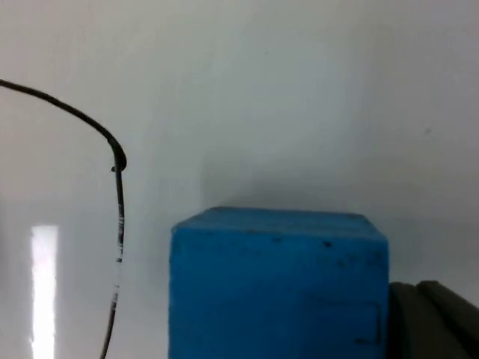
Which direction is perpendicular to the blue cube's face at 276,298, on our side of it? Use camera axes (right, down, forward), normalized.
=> [-0.18, -0.03, -0.98]
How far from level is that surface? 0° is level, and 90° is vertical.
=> 2 deg
